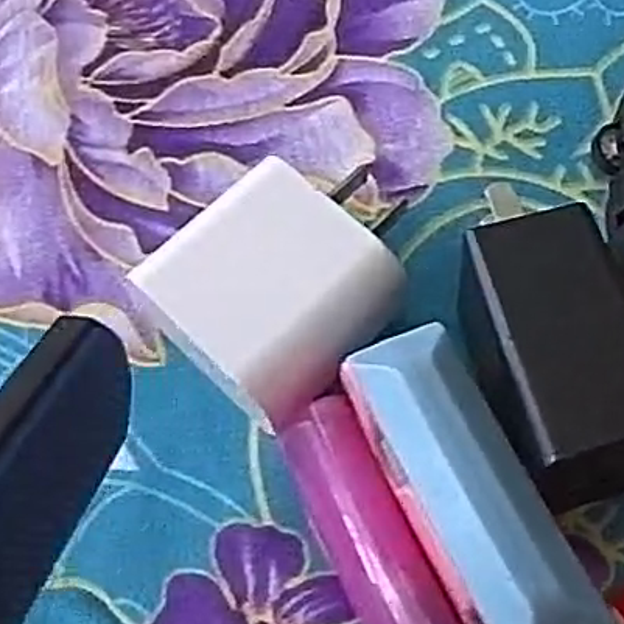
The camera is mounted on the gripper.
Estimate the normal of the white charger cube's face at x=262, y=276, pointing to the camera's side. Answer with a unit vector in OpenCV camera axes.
x=-0.10, y=-0.40, z=-0.91
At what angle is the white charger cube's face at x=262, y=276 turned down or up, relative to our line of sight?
26° up
